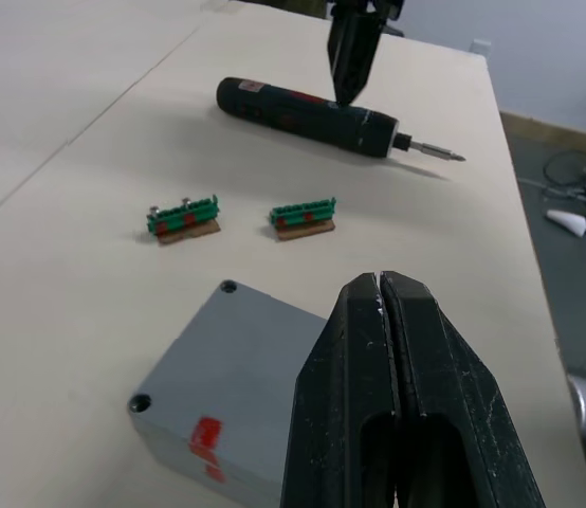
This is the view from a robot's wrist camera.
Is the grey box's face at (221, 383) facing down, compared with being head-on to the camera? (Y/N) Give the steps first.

Normal (right, down, forward): [0.08, -0.69, -0.72]
Result: N

